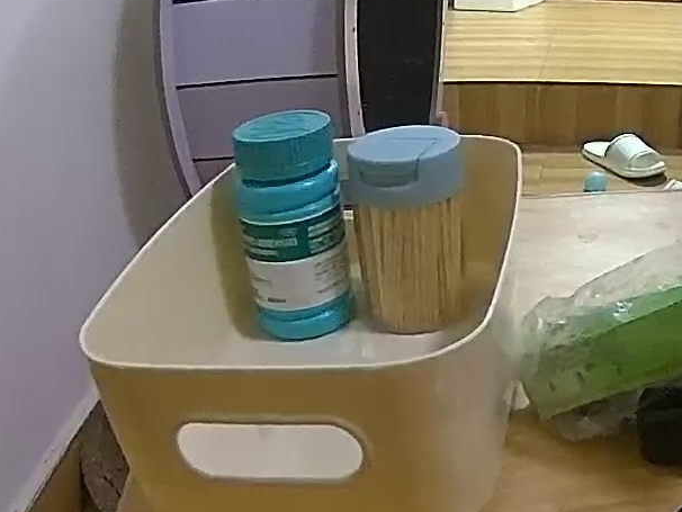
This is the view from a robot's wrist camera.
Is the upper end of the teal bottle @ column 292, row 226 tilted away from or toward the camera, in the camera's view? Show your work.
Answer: Ends: upper column 285, row 111; lower column 305, row 341
Axis, lower to upper (right, down, forward): [-0.09, -0.93, -0.36]
Result: toward
